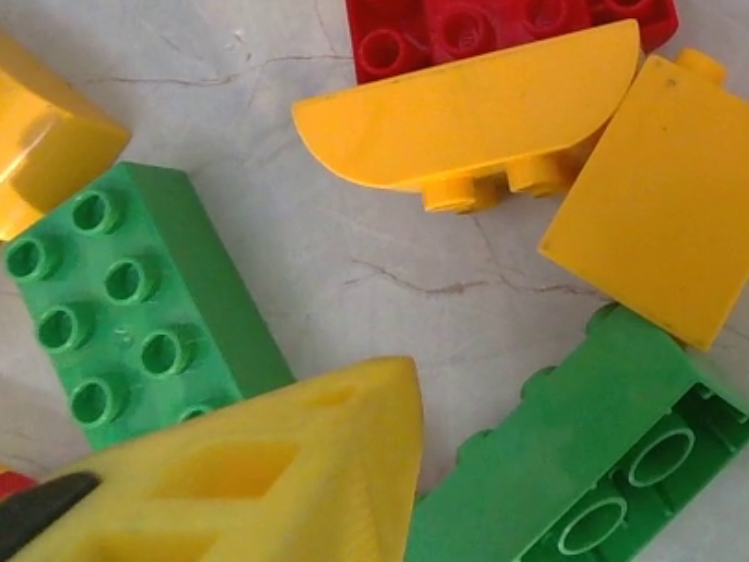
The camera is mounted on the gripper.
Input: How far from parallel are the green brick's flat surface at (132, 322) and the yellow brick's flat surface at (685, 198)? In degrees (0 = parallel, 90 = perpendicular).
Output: 0°
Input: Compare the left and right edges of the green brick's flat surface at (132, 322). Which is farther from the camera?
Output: left
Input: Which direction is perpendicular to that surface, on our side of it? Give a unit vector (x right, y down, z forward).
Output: (-0.39, 0.01, -0.92)
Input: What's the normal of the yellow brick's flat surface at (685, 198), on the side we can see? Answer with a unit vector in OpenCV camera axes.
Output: (-0.39, 0.01, -0.92)
